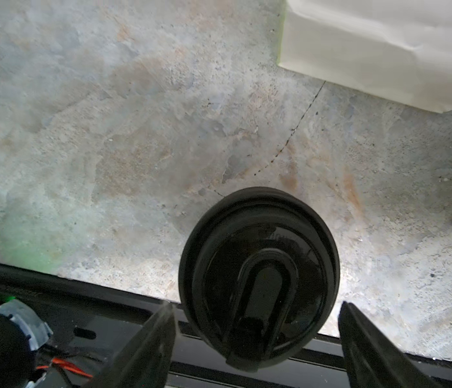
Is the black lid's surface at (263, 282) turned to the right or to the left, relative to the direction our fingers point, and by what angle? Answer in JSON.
{"direction": "right", "degrees": 3}
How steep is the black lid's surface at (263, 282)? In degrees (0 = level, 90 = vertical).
4°
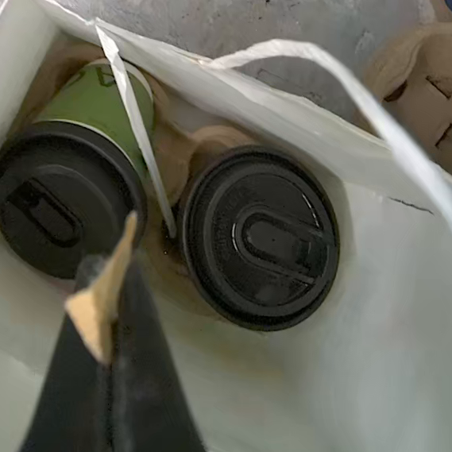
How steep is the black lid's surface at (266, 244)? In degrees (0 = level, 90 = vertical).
8°
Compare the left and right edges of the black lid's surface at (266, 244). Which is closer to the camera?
left
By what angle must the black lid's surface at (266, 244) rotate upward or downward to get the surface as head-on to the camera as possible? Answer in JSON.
{"turn": "up", "degrees": 7}
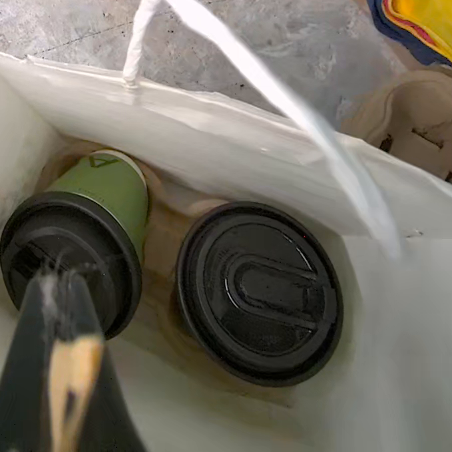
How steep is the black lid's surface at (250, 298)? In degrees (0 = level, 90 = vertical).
7°
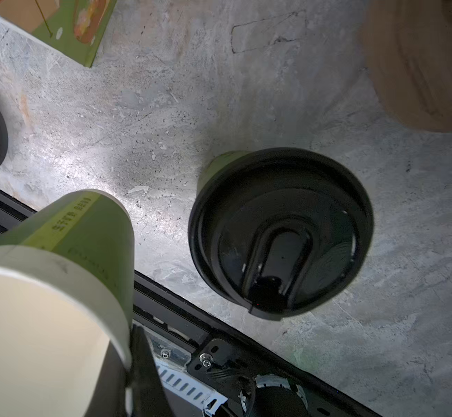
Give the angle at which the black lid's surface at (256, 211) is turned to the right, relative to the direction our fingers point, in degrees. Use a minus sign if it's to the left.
-9
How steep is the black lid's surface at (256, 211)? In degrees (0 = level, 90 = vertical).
4°
